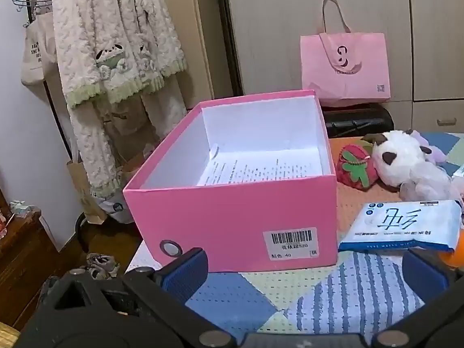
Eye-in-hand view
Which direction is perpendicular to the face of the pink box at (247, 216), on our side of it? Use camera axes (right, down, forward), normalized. [-0.19, 0.50, -0.85]
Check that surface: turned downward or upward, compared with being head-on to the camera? down
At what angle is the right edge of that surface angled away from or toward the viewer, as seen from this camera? 10 degrees toward
